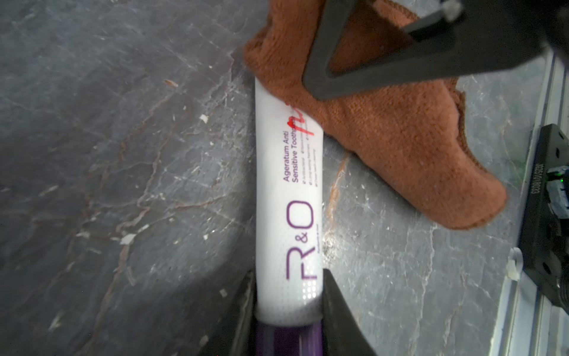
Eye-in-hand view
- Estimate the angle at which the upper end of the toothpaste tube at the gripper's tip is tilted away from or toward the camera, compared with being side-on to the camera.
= Away from the camera by 25°
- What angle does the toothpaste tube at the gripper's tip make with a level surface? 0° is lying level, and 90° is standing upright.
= 11°
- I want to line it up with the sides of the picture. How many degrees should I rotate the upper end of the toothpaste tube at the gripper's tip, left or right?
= Turn it right by 2°
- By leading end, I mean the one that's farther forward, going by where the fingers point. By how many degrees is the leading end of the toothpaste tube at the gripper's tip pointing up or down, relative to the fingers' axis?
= Up by 37°
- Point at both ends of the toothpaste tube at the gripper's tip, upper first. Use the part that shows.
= 283,78 and 292,355
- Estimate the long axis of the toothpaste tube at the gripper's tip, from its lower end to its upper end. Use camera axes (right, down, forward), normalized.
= [-0.03, -0.91, 0.42]
